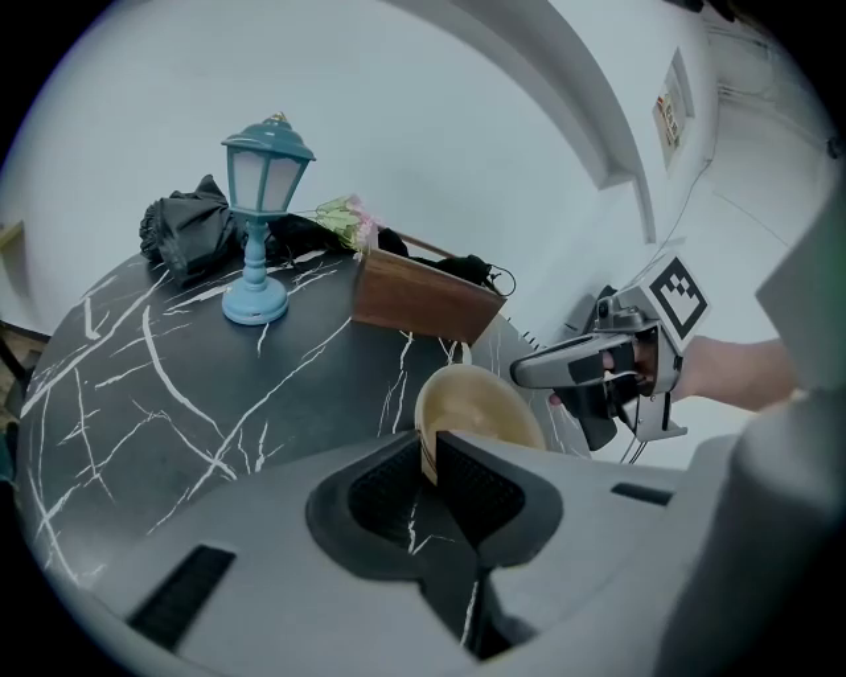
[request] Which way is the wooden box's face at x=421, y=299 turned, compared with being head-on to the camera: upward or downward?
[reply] Down
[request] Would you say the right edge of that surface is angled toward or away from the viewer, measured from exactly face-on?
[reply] Away
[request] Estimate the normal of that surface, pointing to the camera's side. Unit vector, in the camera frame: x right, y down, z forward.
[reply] x=0.20, y=0.69, z=-0.69
